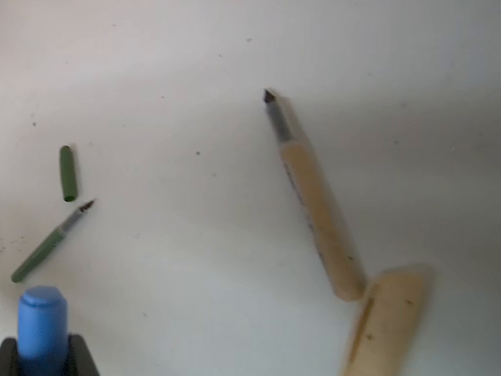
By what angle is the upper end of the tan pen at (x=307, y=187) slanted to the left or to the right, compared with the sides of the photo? to the left by 23°
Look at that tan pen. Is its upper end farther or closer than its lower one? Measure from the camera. farther
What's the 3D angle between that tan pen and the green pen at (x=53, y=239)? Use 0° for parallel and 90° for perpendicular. 66°
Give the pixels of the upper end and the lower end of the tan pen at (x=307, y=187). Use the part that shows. (x=266, y=89) and (x=355, y=300)
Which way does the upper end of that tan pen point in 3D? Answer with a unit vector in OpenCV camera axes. [-0.25, -0.88, 0.39]
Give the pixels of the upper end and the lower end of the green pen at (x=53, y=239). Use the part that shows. (x=93, y=198) and (x=12, y=282)
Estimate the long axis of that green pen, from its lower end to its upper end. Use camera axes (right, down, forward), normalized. [0.73, -0.68, -0.02]
